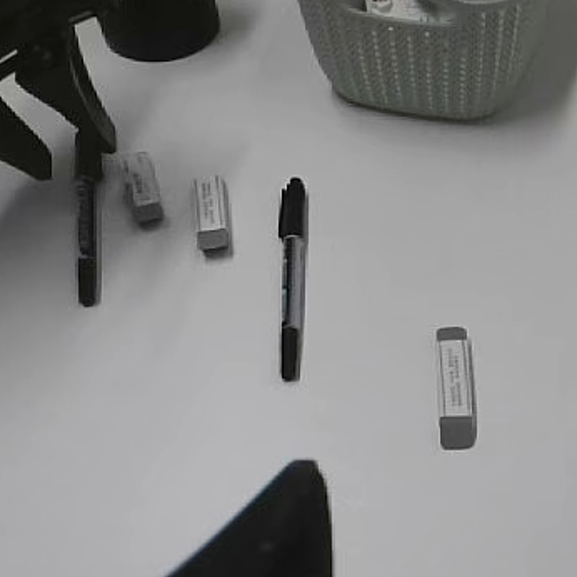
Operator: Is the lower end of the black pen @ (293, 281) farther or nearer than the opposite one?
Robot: nearer
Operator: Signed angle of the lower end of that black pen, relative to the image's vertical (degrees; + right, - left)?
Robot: -1
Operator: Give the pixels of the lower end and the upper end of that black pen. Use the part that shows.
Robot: (291, 381) and (295, 178)
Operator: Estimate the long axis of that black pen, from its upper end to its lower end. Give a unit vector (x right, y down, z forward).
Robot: x=-0.03, y=0.76, z=-0.65
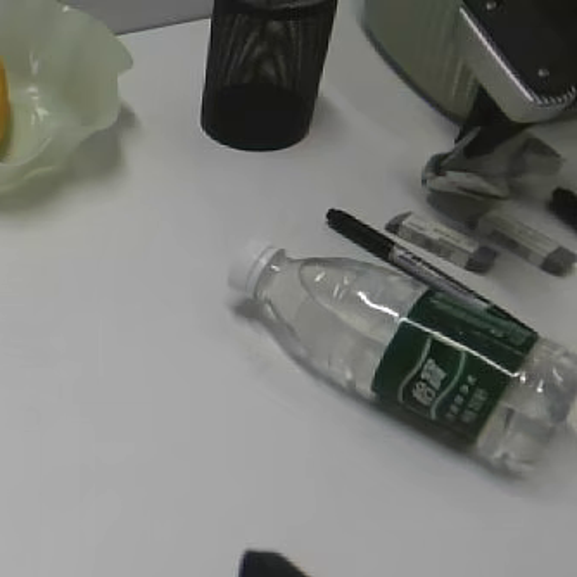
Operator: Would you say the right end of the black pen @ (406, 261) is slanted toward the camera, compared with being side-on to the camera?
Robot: yes
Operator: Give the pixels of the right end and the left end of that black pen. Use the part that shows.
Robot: (491, 310) and (326, 214)
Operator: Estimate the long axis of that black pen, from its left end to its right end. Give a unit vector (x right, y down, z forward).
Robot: x=0.74, y=0.53, z=-0.43
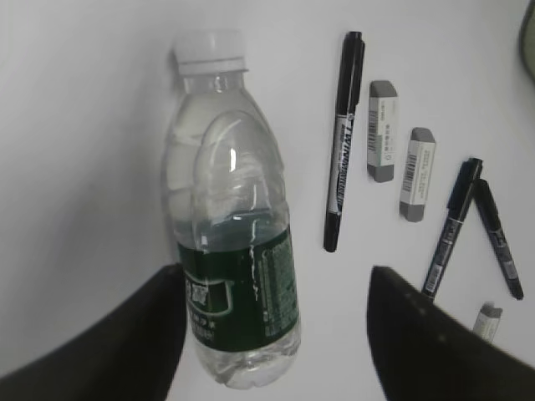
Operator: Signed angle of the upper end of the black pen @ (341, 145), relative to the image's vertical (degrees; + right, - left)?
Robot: 7
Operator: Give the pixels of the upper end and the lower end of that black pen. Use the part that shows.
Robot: (355, 31) and (329, 251)
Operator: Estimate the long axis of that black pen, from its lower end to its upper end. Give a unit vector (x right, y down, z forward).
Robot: x=0.08, y=-0.96, z=-0.26
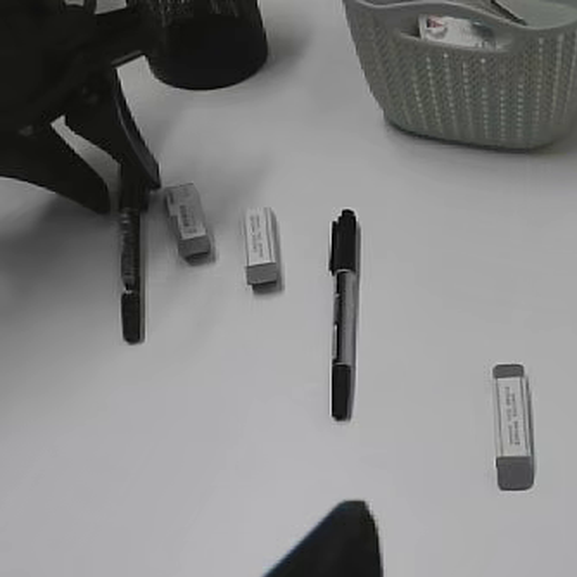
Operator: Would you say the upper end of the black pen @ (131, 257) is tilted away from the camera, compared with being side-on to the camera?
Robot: yes
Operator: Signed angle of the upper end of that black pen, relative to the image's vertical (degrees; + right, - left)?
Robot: -1
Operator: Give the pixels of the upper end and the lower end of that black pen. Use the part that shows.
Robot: (131, 168) and (132, 342)
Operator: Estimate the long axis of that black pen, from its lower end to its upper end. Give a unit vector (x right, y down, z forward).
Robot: x=-0.09, y=-0.72, z=0.69
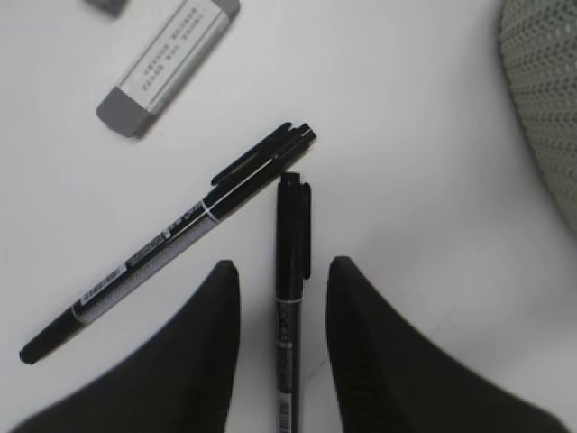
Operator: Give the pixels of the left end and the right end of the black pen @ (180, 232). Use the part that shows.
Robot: (24, 363) and (308, 125)
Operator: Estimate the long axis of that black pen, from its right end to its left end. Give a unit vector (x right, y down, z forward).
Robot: x=-0.77, y=0.64, z=0.05
